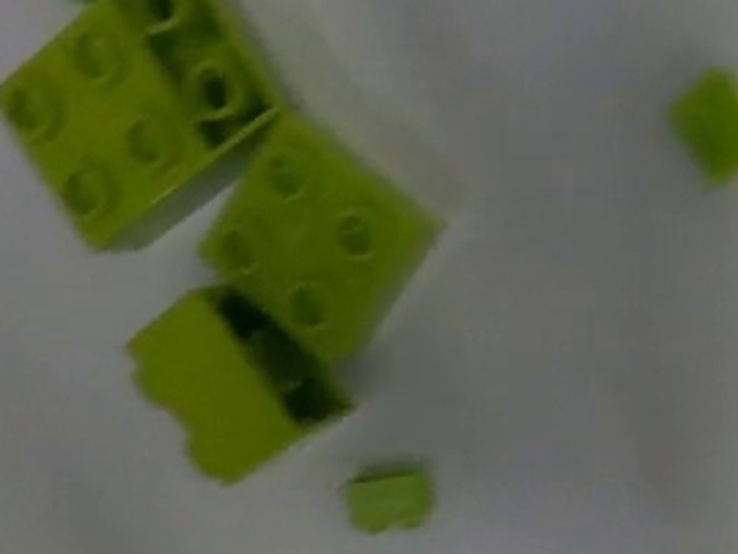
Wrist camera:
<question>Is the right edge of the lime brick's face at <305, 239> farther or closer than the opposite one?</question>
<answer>closer</answer>
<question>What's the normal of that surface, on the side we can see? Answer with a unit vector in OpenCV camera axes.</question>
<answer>(-0.25, 0.02, -0.97)</answer>
